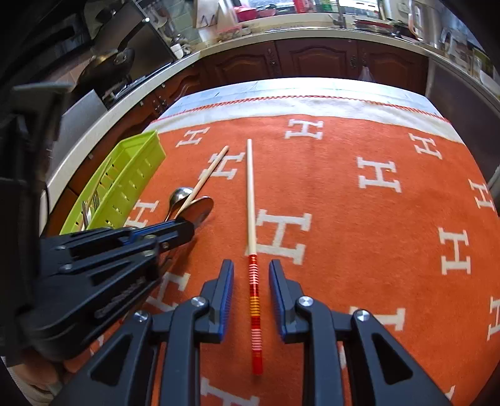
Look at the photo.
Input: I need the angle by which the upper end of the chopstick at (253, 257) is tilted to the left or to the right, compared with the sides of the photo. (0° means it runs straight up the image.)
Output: To the left by 2°.
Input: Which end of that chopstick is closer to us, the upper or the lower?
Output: The lower end.
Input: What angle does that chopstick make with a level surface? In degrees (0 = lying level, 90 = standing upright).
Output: 1°.
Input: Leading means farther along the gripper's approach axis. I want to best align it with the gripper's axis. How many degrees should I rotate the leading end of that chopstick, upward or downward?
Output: Turn it downward by 42°.
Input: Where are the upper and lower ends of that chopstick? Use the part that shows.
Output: (248, 139) and (257, 374)
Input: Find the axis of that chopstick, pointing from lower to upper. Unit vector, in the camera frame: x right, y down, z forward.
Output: x=-0.03, y=-0.80, z=0.59
